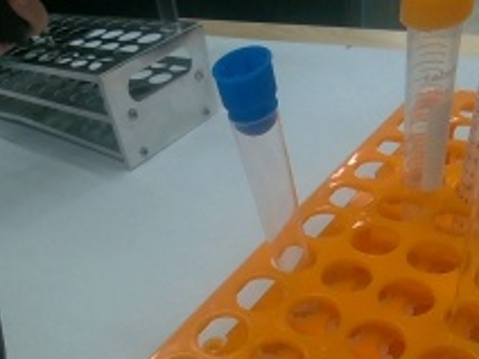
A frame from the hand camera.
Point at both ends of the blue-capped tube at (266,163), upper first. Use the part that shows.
(236,49) and (294,269)
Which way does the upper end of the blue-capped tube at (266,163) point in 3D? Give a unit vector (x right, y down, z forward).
(-0.24, -0.70, -0.68)
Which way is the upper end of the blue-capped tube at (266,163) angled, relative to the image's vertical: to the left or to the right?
left
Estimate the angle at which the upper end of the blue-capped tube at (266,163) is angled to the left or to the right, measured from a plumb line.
5 degrees left
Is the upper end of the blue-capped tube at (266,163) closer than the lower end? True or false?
true
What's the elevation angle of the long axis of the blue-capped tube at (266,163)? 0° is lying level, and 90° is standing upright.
77 degrees
